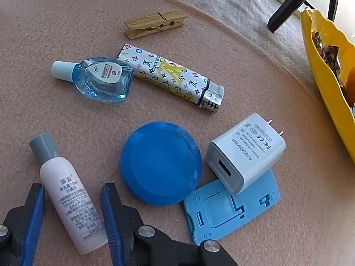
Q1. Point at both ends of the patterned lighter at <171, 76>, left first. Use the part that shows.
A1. <119, 53> and <221, 103>

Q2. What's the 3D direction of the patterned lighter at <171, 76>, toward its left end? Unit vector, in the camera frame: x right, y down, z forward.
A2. (-0.88, -0.45, -0.16)

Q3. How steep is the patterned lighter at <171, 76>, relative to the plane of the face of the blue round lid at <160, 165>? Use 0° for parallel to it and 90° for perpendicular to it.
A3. 1°

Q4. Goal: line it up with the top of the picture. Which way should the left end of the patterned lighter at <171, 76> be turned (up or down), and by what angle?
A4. turn it 26° down

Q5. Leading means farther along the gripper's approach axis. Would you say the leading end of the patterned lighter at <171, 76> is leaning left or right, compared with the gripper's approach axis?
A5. left

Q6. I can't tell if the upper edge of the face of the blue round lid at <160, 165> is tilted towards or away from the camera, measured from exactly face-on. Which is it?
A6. away

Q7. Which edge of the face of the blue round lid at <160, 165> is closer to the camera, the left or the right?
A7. left

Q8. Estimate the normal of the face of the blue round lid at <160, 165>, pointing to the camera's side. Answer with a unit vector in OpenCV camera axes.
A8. (0.30, -0.33, -0.89)

